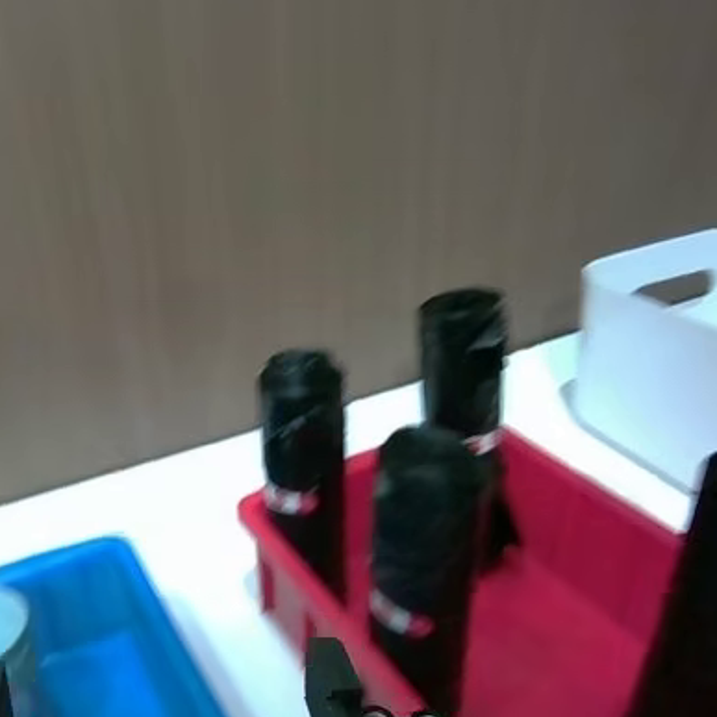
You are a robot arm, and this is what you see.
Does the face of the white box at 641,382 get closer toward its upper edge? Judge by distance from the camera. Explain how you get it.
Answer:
Normal (right, down, forward): [-0.85, 0.32, -0.42]
Result: Yes.
